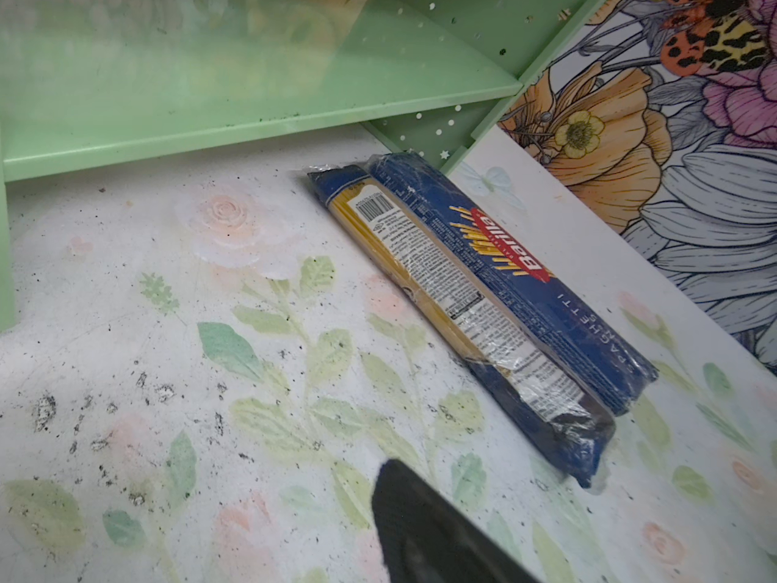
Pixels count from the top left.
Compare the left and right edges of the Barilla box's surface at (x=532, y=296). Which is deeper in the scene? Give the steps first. Normal (right, down, forward): (0.42, -0.47, -0.77)
Result: Right.
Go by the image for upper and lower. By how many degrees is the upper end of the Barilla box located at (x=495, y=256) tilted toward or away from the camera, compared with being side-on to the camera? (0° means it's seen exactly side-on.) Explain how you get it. Ends: upper (x=386, y=147); lower (x=643, y=404)
Axis, lower to upper (right, down, forward): (-0.60, -0.78, 0.16)
Result: 6° away.
